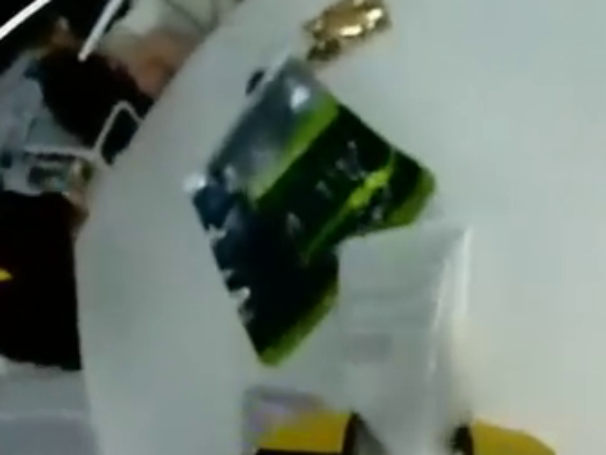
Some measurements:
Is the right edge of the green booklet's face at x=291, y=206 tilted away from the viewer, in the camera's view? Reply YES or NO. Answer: NO
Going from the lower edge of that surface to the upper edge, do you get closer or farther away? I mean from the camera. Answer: Farther away
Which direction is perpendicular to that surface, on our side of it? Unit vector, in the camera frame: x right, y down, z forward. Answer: (-0.66, -0.30, -0.69)
